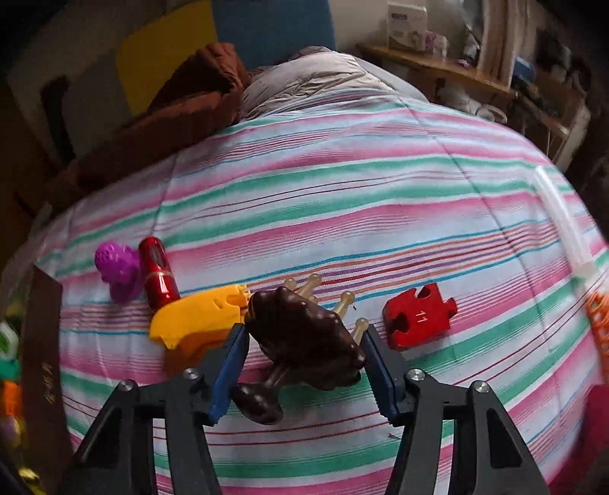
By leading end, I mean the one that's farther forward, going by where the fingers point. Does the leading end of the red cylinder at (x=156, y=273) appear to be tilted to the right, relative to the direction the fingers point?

no

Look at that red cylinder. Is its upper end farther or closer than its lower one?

farther

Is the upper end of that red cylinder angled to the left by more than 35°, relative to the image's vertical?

no

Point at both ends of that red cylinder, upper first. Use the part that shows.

(x=148, y=236) and (x=166, y=309)

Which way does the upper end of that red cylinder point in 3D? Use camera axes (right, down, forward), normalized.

(-0.55, -0.68, 0.48)

